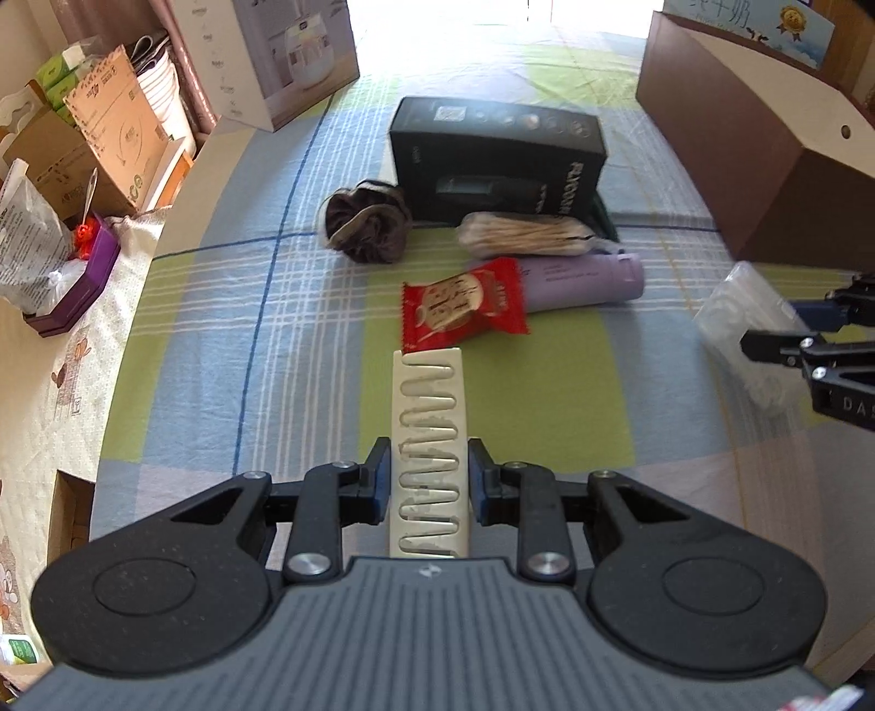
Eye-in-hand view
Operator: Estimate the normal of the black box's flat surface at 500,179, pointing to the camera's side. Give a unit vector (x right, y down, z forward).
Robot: x=-0.18, y=0.88, z=-0.43
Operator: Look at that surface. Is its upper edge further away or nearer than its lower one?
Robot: nearer
